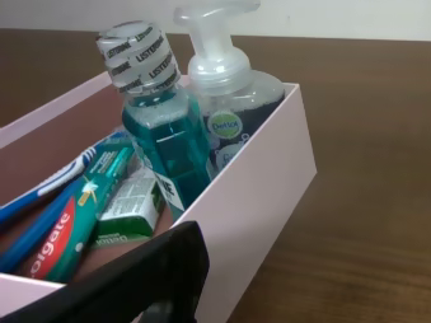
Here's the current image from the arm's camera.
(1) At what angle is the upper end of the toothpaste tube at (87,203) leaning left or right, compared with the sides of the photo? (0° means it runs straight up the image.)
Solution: right by 29 deg
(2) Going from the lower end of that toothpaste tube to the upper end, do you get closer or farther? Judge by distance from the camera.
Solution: farther
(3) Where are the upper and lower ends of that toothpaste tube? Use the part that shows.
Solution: (123,138) and (45,279)
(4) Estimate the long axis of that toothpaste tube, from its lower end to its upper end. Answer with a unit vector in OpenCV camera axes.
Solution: (0.26, -0.86, 0.44)
